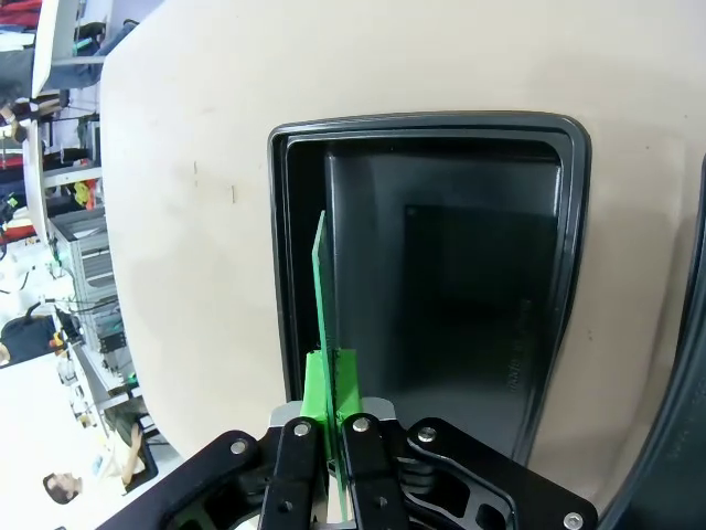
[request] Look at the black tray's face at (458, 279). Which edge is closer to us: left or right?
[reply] The right edge
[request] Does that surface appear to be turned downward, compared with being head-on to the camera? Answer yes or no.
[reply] Yes
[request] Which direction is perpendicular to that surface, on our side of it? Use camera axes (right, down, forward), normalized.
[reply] x=-0.64, y=0.22, z=-0.73
